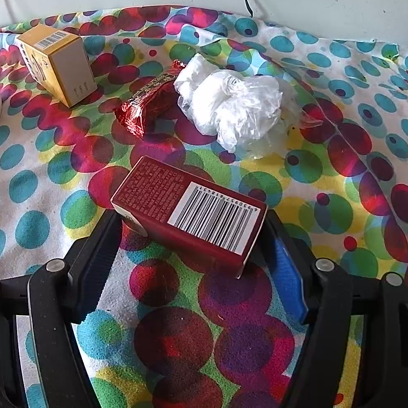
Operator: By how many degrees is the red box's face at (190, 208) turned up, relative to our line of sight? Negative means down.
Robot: 21
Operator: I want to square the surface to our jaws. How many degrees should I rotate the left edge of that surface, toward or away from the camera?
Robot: Turn it 2 degrees toward the camera
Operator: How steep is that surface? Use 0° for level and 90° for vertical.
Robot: 4 degrees
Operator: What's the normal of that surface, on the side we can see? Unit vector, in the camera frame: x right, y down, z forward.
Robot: [0.01, -0.37, -0.93]
